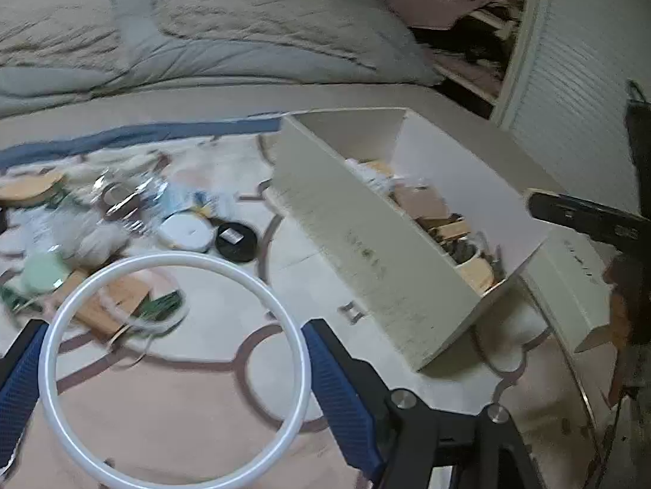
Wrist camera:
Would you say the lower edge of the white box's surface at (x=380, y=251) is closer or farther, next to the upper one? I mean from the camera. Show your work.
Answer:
Normal (right, down, forward): [-0.75, 0.24, -0.61]
Result: Farther.
